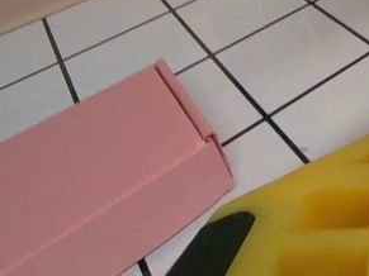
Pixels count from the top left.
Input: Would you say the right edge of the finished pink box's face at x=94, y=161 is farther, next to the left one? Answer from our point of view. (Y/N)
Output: N
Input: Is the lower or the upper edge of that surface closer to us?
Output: the lower edge
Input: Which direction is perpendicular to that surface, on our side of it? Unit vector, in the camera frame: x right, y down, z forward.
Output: [-0.36, -0.67, -0.65]
